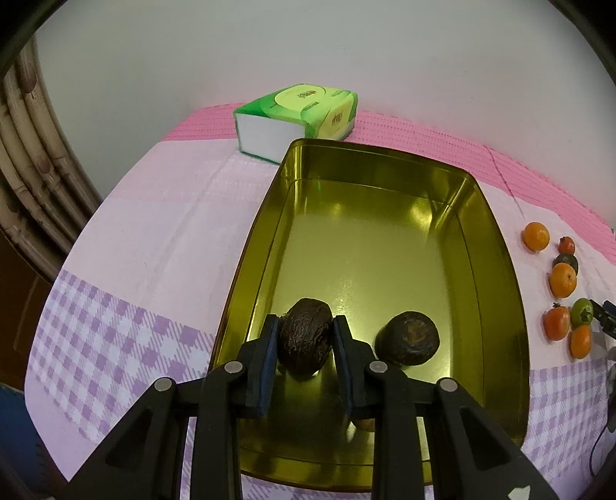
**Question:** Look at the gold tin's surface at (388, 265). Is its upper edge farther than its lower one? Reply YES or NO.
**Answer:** YES

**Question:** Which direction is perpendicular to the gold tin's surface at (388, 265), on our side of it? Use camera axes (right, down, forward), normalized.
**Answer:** x=0.02, y=-0.56, z=-0.83

